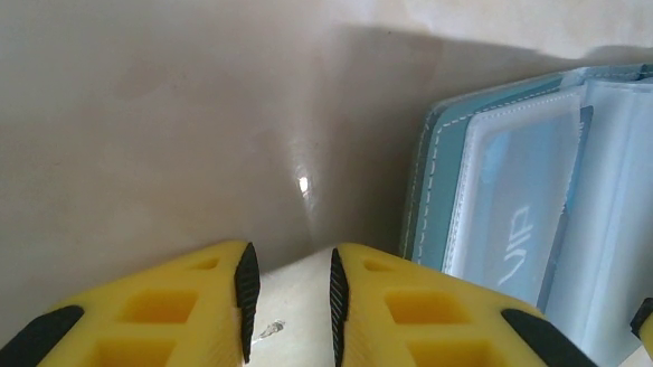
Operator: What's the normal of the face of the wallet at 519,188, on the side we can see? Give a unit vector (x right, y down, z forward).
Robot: [0.60, 0.38, -0.70]
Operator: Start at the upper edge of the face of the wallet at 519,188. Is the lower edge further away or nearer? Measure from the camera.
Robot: Further away.
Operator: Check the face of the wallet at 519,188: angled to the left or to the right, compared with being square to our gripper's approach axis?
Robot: Right.
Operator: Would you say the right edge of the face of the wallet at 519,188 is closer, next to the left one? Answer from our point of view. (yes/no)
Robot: No.
